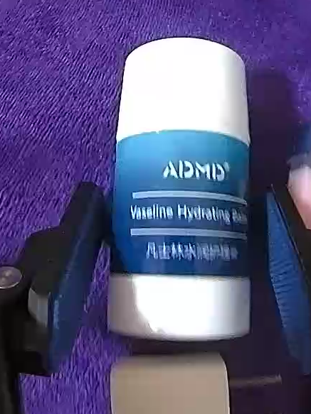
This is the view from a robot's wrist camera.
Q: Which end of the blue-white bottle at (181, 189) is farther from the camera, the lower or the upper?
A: The upper end.
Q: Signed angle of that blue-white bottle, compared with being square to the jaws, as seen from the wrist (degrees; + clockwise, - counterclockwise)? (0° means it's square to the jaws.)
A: 1
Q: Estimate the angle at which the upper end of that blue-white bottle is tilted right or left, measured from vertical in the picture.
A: 1° right.
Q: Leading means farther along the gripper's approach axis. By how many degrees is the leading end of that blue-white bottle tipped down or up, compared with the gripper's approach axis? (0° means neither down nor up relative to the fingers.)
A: 51° up.
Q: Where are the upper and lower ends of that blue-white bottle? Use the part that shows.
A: (183, 38) and (178, 339)
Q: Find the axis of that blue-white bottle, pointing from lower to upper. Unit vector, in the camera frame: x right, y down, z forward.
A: [0.03, -0.99, 0.14]
